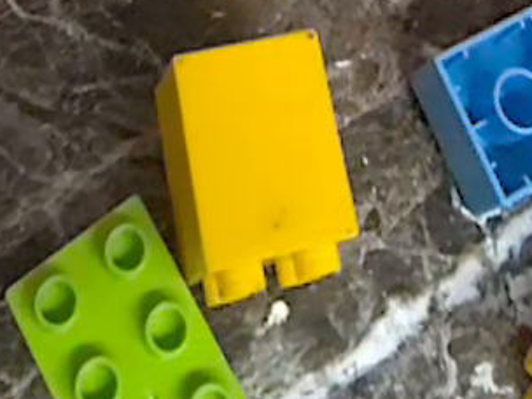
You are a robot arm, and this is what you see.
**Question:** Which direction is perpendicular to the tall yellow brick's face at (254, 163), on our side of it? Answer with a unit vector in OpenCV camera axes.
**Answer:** [0.20, -0.12, -0.97]

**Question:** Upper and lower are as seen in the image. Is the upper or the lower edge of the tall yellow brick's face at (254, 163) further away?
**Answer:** the upper edge

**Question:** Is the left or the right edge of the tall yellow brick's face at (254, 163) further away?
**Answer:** the right edge

